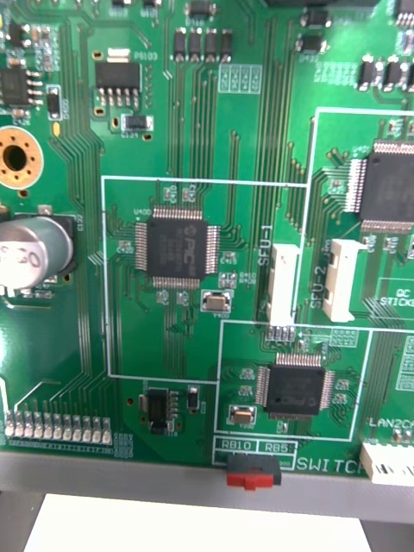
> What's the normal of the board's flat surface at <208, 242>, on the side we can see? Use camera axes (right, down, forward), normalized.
x=-0.04, y=0.27, z=-0.96
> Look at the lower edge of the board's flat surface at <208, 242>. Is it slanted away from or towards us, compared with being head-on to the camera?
Away from us.
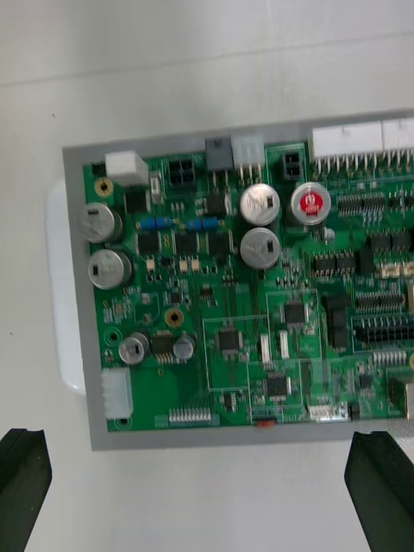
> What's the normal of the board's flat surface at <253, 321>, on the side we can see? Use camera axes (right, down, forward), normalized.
x=-0.06, y=0.07, z=-1.00
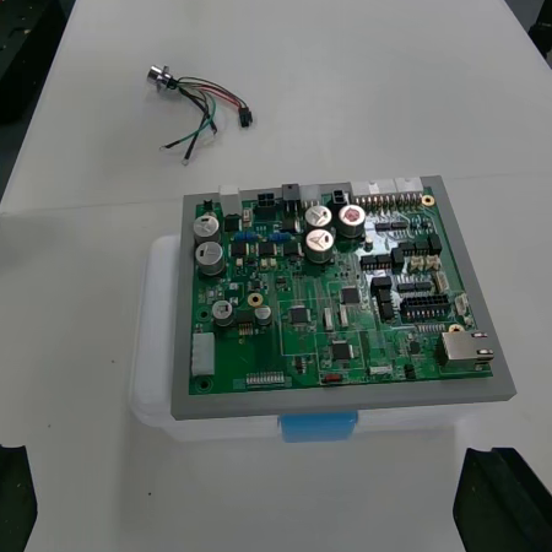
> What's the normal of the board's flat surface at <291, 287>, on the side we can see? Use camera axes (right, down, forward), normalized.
x=-0.04, y=-0.48, z=-0.88
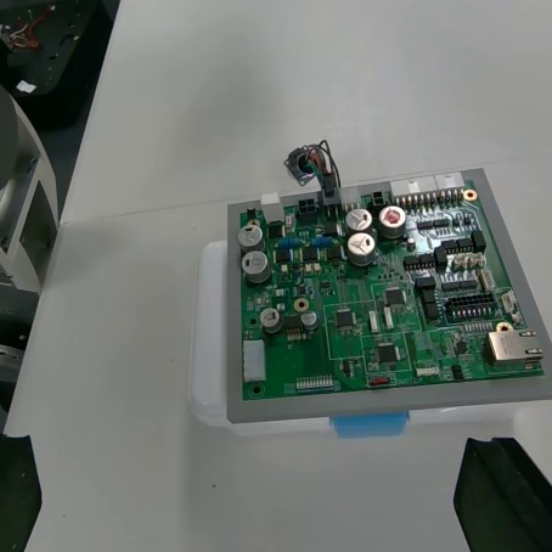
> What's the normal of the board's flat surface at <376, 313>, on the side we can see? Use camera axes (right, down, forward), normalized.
x=-0.17, y=-0.43, z=-0.89
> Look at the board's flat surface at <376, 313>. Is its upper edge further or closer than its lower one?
Further.
